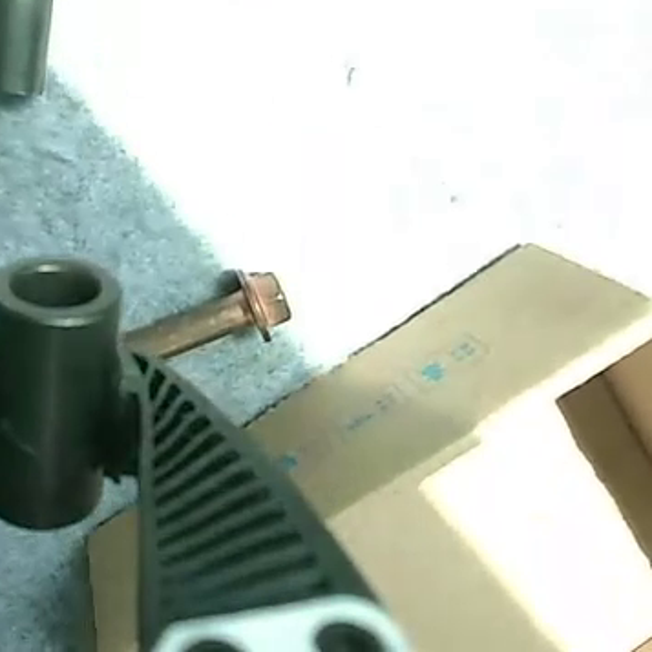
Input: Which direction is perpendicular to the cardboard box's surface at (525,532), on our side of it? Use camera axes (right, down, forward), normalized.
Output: (0.34, 0.37, -0.87)
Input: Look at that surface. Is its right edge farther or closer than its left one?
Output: farther
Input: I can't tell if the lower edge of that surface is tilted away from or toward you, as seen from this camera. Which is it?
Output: away
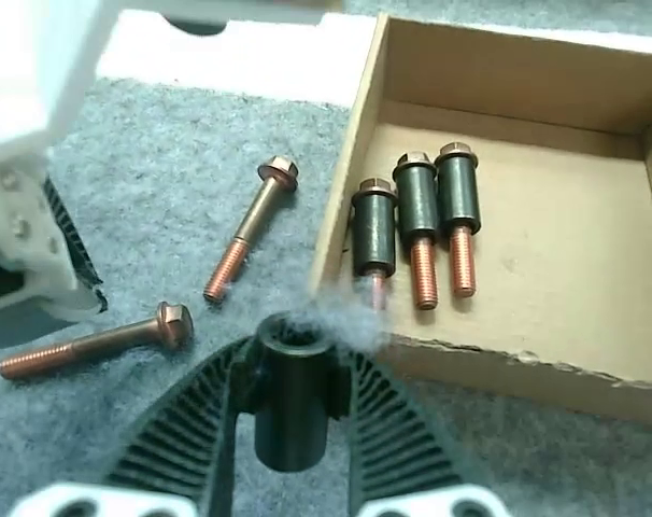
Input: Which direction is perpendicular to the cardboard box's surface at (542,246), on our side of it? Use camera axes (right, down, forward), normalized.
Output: (0.01, -0.48, -0.87)
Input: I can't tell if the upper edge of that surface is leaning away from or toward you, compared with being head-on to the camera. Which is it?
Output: away
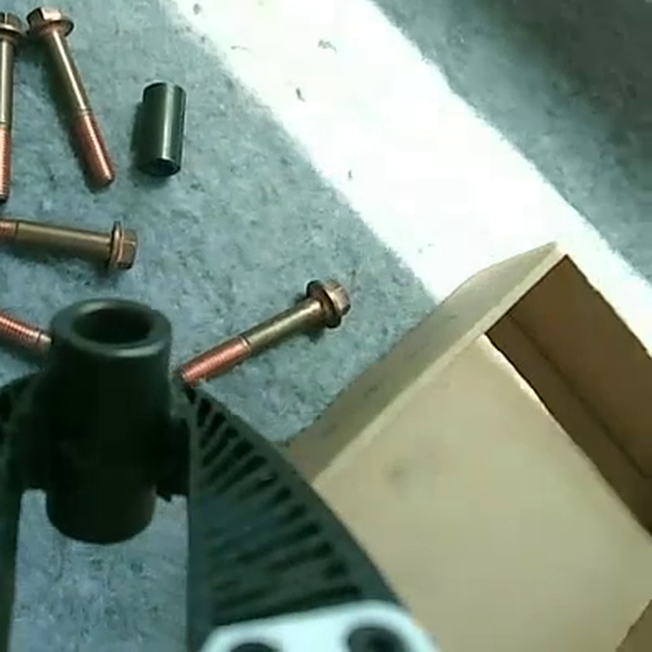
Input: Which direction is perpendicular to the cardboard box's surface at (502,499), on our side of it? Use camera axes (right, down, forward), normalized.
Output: (0.46, -0.19, -0.87)
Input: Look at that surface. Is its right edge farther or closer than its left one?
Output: farther
